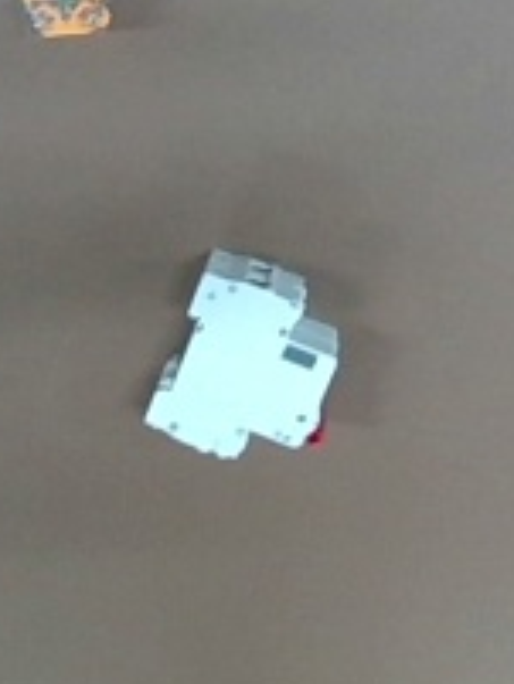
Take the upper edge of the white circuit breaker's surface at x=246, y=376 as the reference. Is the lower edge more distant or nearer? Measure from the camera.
More distant

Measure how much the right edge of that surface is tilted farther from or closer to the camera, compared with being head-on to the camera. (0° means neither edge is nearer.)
Closer to the camera by 5 degrees

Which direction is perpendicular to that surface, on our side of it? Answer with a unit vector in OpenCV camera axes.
x=-0.07, y=0.36, z=-0.93

